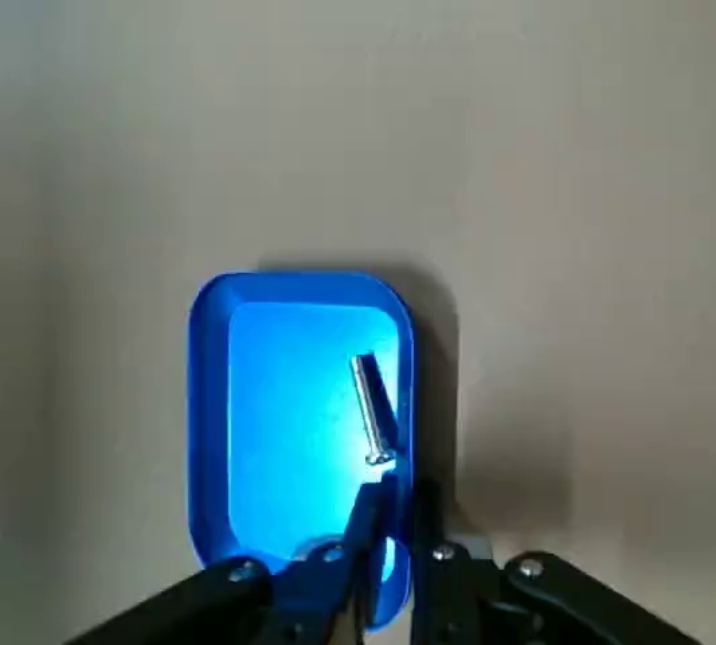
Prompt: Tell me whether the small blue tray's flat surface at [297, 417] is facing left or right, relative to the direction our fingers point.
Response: Left.

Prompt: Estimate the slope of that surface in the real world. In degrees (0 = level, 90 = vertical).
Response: 6°.

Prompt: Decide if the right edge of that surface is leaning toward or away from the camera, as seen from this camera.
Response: Toward.

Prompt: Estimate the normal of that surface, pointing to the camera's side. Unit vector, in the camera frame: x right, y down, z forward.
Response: [-0.45, 0.03, -0.89]

